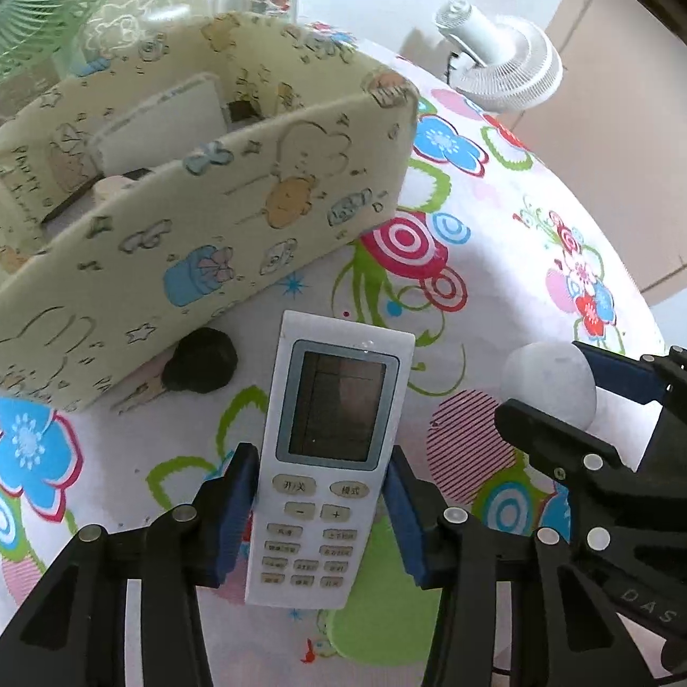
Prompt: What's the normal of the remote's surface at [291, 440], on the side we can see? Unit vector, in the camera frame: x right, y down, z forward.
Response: x=0.17, y=0.02, z=-0.99

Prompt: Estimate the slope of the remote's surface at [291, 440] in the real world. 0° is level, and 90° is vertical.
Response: 18 deg

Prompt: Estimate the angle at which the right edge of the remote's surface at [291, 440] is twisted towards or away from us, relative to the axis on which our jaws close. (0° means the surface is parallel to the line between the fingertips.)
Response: Away by 4 deg

